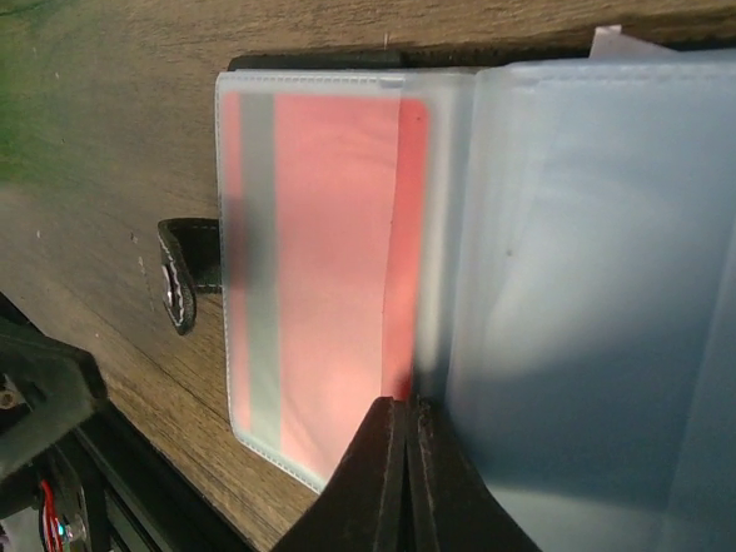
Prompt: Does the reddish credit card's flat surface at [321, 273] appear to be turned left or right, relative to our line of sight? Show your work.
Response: Normal (right, down, forward): (-0.66, 0.20, -0.73)
Result: Left

